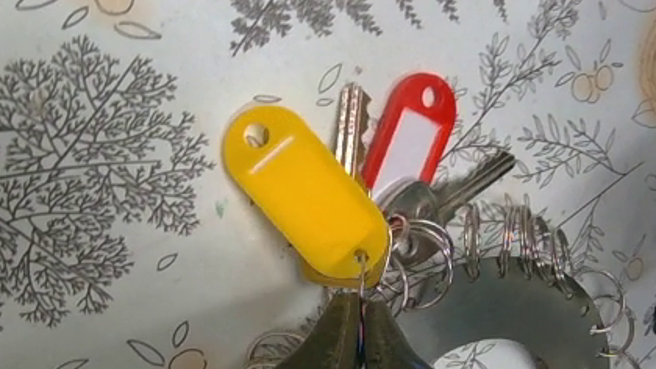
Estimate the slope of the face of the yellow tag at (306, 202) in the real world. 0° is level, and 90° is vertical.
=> 18°.
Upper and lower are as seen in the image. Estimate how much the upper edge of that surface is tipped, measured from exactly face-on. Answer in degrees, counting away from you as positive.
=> -4
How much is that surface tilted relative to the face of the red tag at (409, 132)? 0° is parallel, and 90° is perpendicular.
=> 19°.
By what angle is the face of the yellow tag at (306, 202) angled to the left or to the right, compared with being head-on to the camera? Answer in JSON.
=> {"direction": "right", "degrees": 6}
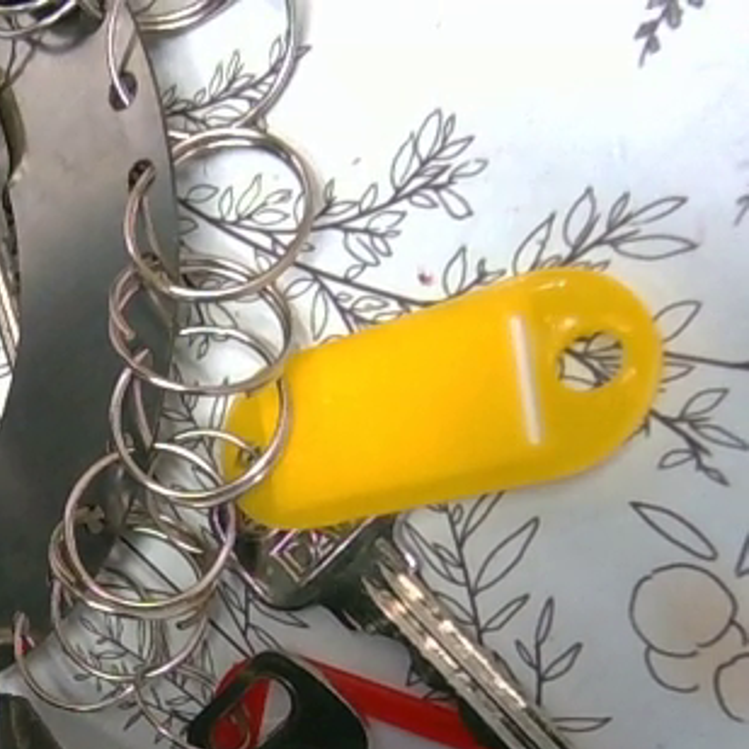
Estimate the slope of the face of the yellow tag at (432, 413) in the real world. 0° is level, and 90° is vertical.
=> 7°.
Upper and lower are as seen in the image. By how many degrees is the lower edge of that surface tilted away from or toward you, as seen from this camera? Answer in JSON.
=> {"direction": "toward", "degrees": 4}
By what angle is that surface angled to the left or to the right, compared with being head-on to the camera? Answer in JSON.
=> {"direction": "left", "degrees": 15}
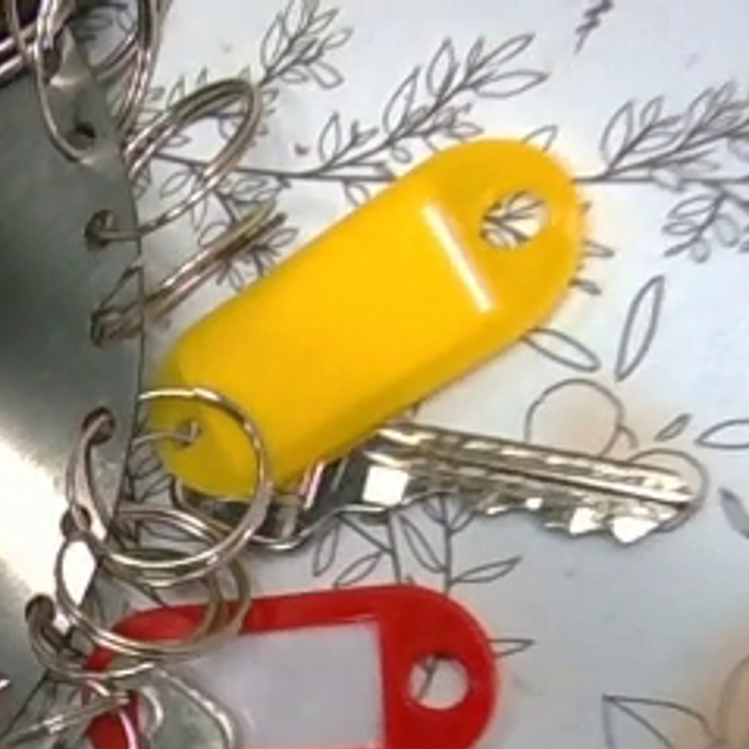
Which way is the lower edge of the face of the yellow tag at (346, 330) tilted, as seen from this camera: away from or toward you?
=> Toward.
